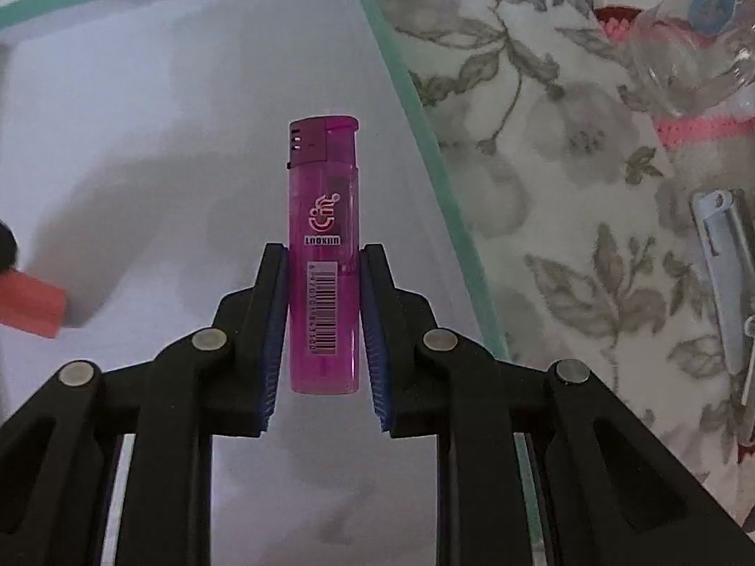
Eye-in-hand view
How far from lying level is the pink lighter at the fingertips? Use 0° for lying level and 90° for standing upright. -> 5 degrees.
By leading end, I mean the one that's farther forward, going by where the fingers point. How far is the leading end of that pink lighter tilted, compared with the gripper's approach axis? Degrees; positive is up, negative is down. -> 53
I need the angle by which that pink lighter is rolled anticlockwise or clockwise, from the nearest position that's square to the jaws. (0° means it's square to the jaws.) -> 0 degrees.
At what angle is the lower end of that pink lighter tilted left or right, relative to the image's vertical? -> 0 degrees.
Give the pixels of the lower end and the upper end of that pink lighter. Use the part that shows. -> column 323, row 395 and column 324, row 115
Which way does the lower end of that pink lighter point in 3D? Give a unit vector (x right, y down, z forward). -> [0.03, 1.00, -0.06]
